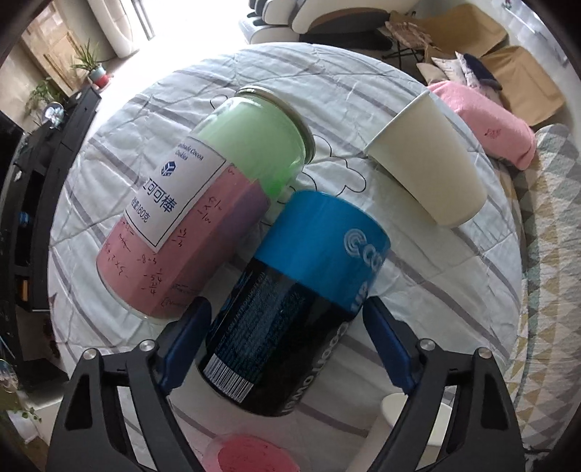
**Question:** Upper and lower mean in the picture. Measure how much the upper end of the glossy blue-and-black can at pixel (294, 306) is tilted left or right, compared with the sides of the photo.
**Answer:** Right by 30°.

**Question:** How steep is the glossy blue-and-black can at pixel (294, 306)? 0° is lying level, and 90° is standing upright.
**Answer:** 1°.

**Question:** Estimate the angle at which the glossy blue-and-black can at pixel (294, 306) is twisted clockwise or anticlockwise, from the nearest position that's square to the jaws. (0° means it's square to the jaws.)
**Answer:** Clockwise by 33°.

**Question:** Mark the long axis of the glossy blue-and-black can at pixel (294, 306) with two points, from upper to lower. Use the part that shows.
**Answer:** (350, 202) and (233, 404)

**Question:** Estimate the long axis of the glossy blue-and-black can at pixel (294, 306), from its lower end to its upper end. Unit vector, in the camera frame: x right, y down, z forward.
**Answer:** x=0.49, y=-0.84, z=0.23

